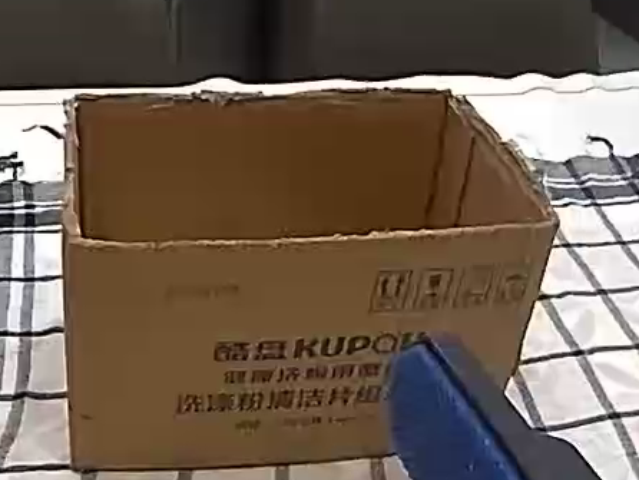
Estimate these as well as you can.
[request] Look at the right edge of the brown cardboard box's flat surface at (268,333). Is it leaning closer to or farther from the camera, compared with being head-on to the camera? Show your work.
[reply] Normal (right, down, forward): (0.21, 0.58, -0.79)
Result: Farther.
